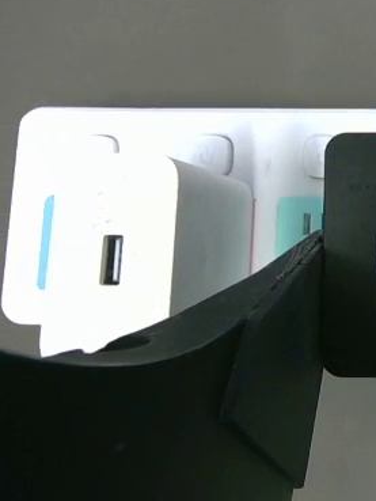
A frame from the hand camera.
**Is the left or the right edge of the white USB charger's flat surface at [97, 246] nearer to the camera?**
The right edge.

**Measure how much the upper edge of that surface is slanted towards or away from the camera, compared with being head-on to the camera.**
Away from the camera by 2°.

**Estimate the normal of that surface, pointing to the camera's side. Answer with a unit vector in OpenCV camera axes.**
(-0.50, -0.01, -0.87)

